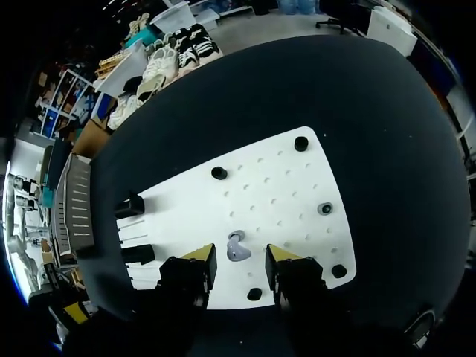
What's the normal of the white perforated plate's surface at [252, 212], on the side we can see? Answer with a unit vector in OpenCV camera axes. (-0.28, -0.19, -0.94)
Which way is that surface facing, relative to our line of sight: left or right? left
